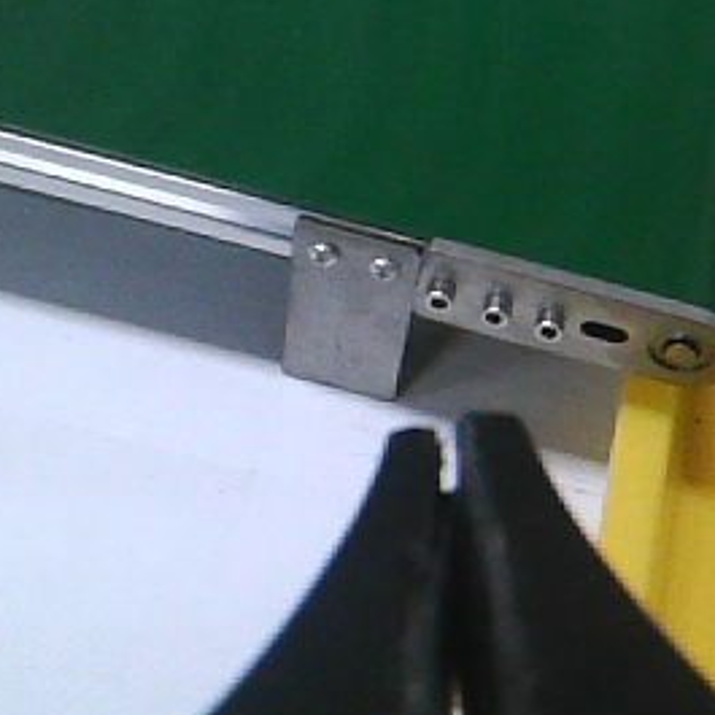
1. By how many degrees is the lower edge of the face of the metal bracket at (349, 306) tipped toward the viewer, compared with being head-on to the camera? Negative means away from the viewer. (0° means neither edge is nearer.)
-51
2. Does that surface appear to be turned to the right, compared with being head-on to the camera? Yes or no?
No.
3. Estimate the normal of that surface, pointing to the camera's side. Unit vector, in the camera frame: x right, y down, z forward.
(-0.25, 0.78, -0.58)
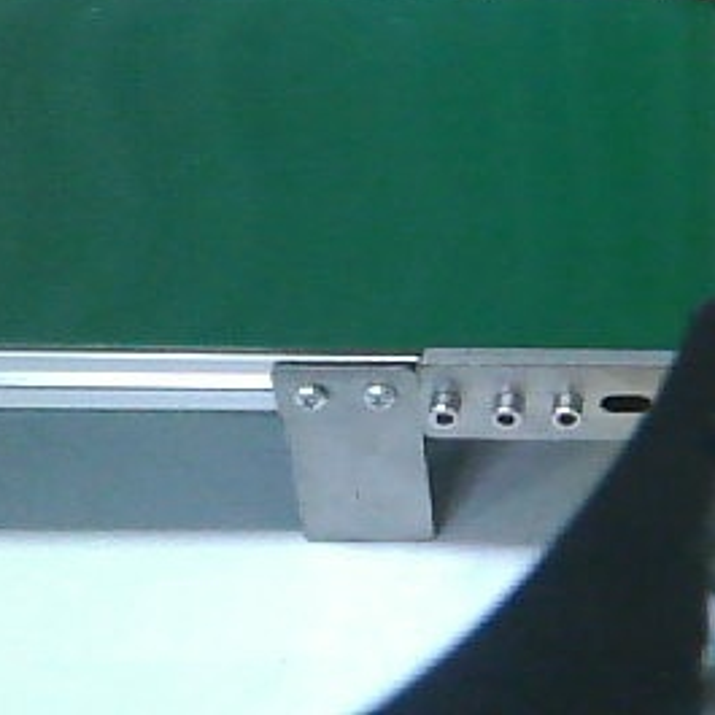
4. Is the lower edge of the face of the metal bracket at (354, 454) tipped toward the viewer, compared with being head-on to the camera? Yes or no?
No.
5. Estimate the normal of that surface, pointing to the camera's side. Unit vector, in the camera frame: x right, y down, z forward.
(-0.17, 0.76, -0.63)
